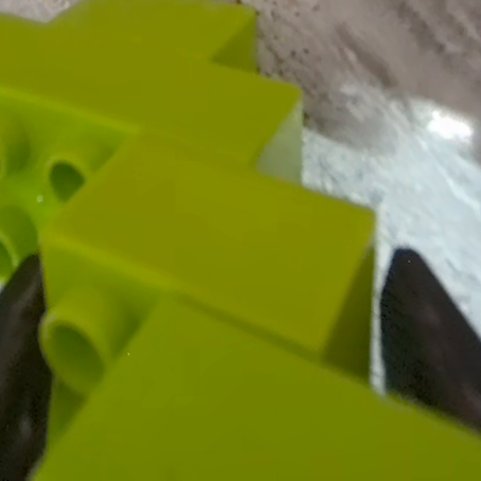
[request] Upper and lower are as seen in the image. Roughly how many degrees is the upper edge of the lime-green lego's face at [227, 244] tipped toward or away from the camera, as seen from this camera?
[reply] Away by 42 degrees.
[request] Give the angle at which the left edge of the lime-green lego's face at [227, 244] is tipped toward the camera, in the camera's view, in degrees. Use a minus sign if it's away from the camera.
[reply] 0
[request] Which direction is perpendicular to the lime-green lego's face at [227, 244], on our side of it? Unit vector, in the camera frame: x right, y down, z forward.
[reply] [0.00, -0.67, -0.74]
